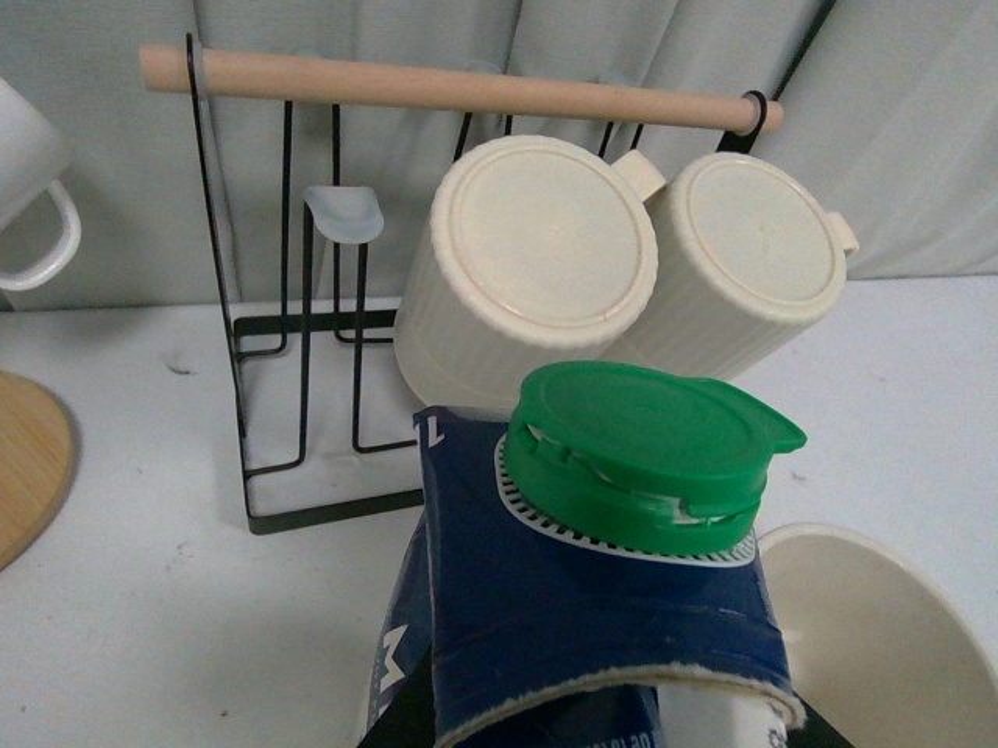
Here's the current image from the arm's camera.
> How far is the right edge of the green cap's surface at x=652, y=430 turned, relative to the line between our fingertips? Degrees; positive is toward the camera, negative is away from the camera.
-5
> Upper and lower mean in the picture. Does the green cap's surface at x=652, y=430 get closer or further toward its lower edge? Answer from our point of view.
Closer.
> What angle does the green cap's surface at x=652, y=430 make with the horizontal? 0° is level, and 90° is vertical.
21°.
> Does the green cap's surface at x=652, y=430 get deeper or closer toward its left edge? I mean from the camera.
Closer.
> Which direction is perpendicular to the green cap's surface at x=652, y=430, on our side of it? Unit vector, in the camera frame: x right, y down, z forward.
(0.12, -0.89, -0.43)
